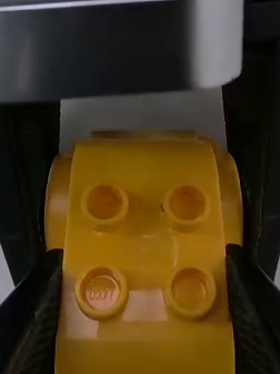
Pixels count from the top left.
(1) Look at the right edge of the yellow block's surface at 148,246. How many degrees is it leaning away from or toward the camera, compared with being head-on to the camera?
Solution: 1° away.
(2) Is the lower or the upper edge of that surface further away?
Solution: Upper.
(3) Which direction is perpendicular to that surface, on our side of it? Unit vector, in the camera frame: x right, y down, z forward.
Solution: x=0.00, y=-0.41, z=-0.91
